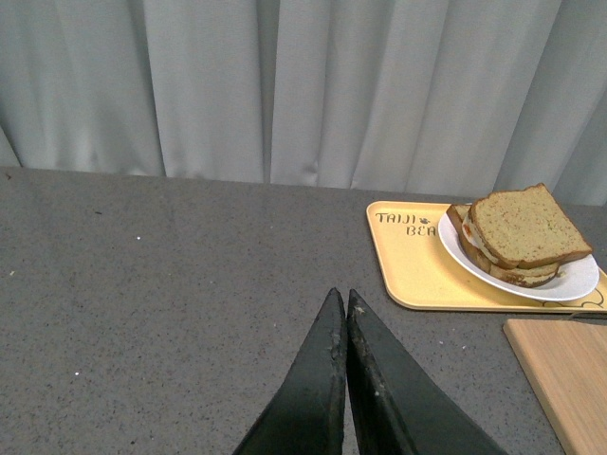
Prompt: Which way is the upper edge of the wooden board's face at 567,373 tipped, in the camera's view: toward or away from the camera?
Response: Away.

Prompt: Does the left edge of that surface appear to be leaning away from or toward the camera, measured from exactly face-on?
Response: Toward.

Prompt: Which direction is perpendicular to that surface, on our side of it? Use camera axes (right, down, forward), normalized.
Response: x=0.09, y=-0.81, z=-0.59

